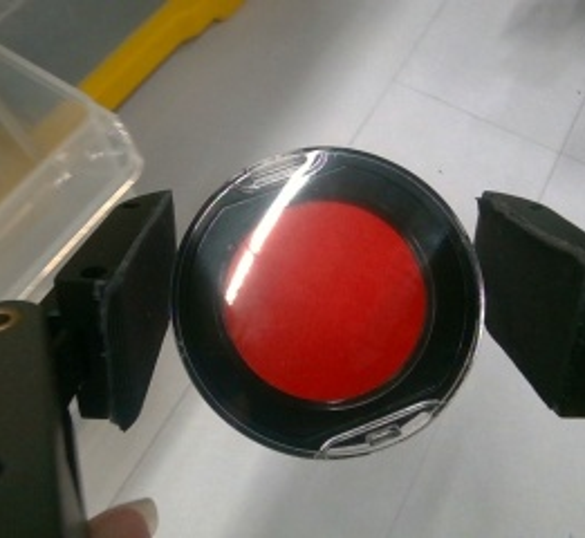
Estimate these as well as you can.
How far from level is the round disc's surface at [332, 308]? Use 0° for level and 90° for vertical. 13 degrees
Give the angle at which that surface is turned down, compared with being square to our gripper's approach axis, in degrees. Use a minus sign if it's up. -28
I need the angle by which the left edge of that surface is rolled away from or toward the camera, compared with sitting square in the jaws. 1 degree toward the camera
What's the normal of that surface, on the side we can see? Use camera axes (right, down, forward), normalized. [0.01, -0.19, -0.98]
